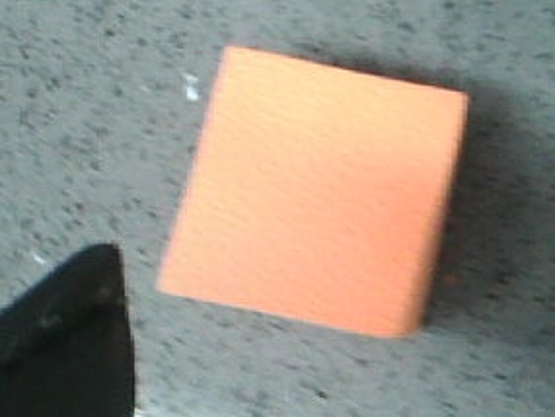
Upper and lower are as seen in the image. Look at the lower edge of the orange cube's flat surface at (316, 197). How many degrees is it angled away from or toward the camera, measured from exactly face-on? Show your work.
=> Normal (right, down, forward): [-0.21, -0.09, -0.97]
Result: Toward by 6 degrees
